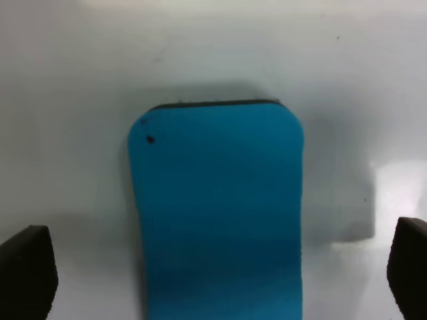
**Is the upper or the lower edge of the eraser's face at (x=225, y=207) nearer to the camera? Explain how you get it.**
Normal (right, down, forward): [-0.02, 0.20, -0.98]
Result: upper

